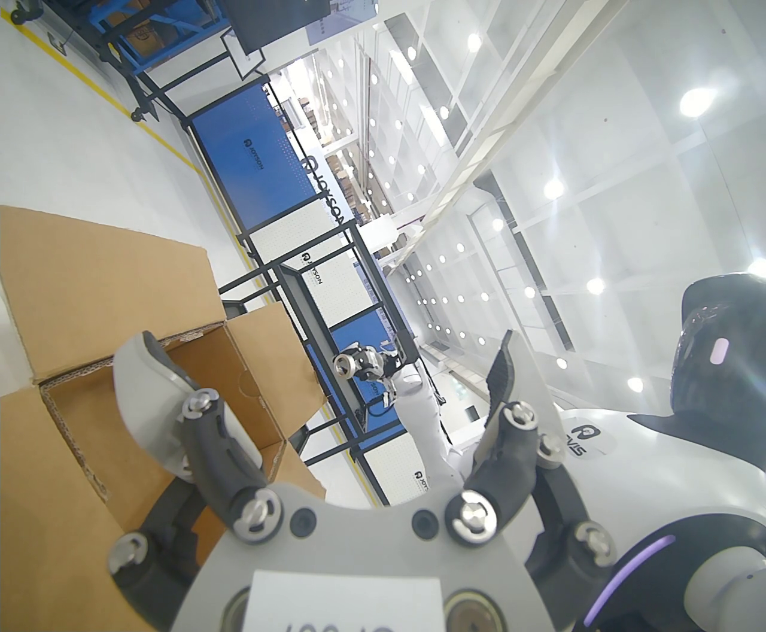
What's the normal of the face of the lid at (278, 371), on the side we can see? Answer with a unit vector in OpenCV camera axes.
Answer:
(0.78, -0.24, -0.57)
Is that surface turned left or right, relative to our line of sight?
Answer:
right
